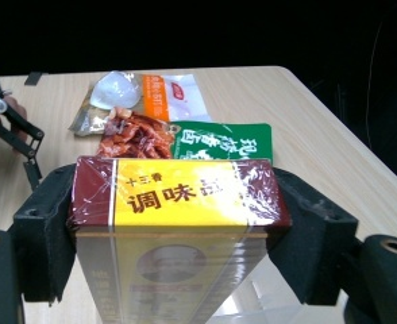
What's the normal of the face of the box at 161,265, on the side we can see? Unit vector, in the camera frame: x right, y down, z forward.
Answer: x=0.16, y=0.74, z=-0.65
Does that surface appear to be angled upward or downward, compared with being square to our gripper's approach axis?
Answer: downward
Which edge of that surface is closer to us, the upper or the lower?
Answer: the upper edge
